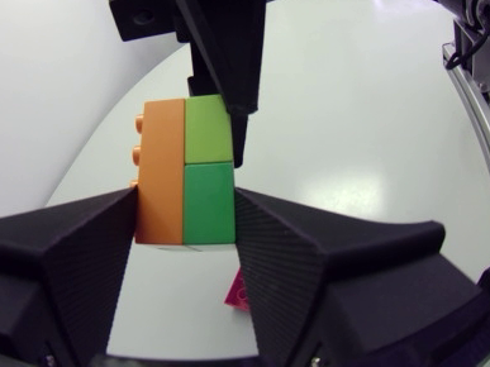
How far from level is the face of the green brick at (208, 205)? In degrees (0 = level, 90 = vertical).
30 degrees
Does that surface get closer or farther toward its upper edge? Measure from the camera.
Farther
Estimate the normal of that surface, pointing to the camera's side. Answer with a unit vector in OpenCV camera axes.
[-0.01, -0.30, -0.95]
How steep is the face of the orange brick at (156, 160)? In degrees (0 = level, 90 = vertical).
37 degrees
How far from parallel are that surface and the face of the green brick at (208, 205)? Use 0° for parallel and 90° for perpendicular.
7 degrees
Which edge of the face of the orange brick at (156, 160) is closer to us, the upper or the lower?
Lower
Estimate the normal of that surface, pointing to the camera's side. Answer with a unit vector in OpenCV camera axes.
[0.07, -0.21, -0.98]
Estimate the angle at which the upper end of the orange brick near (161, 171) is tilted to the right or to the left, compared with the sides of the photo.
Right by 2 degrees
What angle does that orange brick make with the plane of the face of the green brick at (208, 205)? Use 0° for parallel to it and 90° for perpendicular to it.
5 degrees
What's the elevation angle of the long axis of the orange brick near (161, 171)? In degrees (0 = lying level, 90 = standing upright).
25 degrees
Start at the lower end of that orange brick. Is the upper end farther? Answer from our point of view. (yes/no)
Yes
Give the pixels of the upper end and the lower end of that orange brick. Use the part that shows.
(164, 98) and (159, 243)
